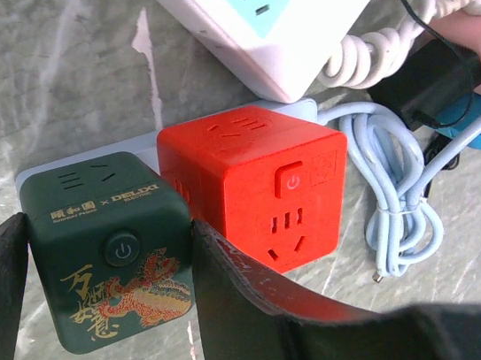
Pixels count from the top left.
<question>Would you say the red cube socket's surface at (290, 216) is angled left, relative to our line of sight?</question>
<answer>no</answer>
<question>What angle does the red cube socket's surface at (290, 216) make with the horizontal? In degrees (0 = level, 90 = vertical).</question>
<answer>2 deg</answer>
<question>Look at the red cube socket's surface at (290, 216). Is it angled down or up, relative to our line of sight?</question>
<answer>down</answer>
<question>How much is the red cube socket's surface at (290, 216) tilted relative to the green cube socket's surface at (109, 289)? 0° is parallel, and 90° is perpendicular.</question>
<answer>2 deg</answer>
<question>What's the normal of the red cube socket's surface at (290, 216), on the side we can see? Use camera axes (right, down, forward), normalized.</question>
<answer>x=0.56, y=0.34, z=-0.76</answer>
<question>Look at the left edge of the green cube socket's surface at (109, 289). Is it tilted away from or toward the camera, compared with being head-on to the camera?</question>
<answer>toward</answer>
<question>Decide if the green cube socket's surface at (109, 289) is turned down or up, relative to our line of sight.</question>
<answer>down</answer>
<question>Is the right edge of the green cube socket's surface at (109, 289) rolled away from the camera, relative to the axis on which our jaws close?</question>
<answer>yes</answer>
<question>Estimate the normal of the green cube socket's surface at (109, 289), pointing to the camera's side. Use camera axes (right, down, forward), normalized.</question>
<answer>x=0.53, y=0.34, z=-0.78</answer>
